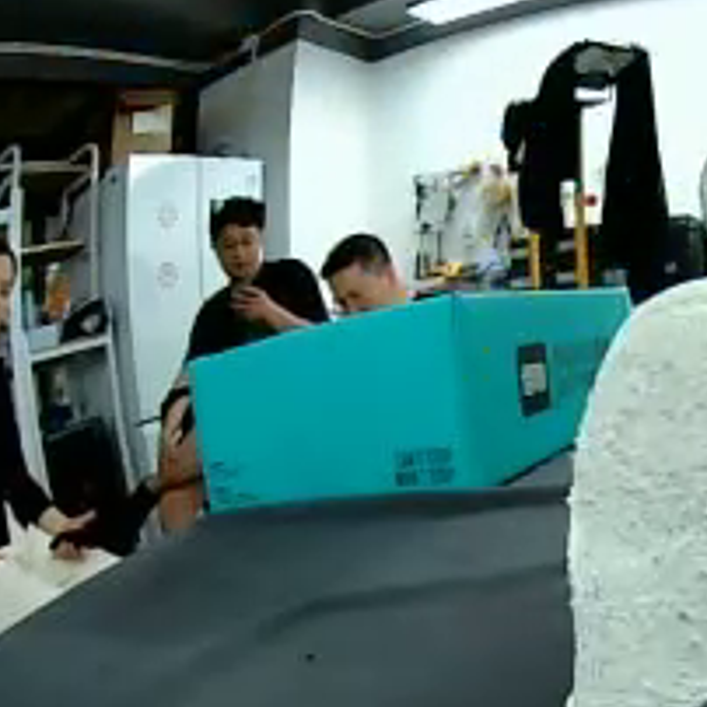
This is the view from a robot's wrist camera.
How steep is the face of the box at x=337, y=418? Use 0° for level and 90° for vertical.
90 deg
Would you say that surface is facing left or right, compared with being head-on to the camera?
left
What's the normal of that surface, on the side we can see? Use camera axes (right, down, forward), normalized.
x=-0.63, y=0.10, z=-0.77
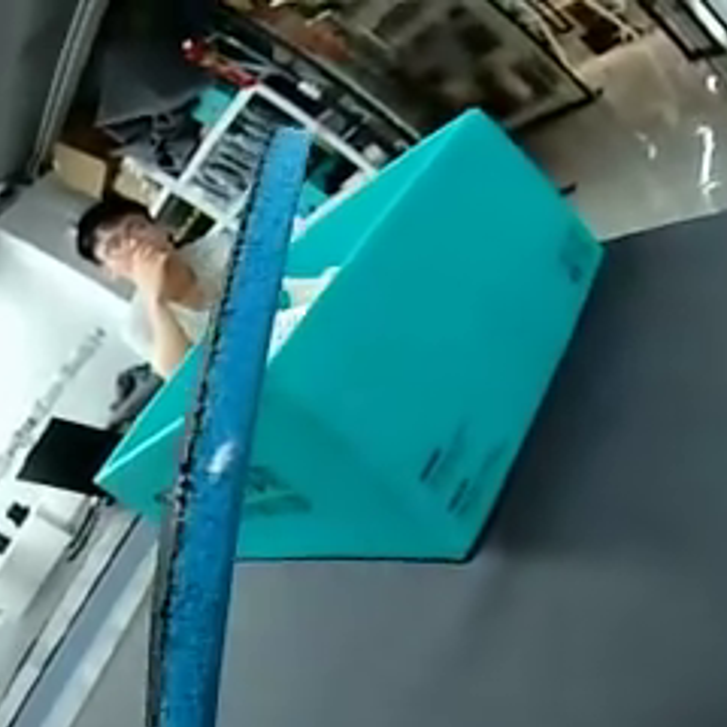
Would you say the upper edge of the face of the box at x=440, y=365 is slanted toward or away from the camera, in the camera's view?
away from the camera
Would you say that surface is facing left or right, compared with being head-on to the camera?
right
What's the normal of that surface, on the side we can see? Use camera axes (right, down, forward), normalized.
x=0.58, y=-0.26, z=-0.77
